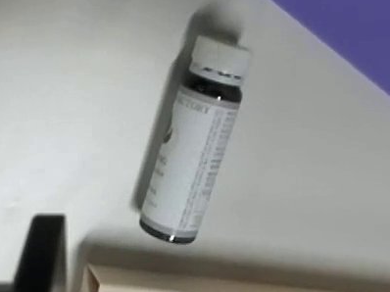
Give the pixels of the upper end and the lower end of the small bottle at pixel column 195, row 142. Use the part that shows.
column 227, row 42 and column 165, row 240
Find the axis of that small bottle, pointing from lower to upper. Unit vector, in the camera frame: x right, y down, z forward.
[0.29, -0.94, -0.17]
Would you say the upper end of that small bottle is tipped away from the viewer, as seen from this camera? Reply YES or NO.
NO
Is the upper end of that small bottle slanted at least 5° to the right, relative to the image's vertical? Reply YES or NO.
YES
